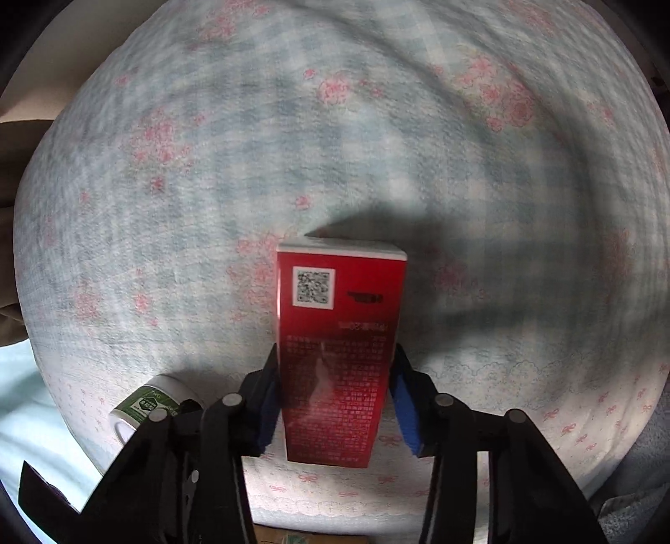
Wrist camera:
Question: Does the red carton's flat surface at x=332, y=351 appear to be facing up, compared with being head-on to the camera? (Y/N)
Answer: N

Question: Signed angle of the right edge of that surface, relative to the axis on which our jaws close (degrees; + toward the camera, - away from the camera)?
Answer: 4

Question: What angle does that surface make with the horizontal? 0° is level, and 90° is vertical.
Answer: 4°.

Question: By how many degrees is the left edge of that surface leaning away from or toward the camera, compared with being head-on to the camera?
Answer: Away by 5°.

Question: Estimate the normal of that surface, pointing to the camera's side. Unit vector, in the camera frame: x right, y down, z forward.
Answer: (-0.06, 0.20, -0.98)

